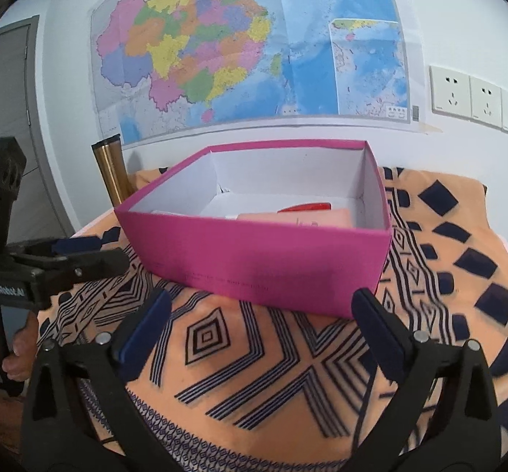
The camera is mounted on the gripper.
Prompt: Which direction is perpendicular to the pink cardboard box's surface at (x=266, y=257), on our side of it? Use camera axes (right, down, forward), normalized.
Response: (-0.36, 0.60, -0.72)

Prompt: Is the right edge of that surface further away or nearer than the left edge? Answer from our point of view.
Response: Nearer

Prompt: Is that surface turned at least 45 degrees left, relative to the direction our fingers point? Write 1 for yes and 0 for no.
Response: 0

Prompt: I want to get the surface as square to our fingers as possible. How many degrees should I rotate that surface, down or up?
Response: Turn it 23 degrees up

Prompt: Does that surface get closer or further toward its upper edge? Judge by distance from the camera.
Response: Closer

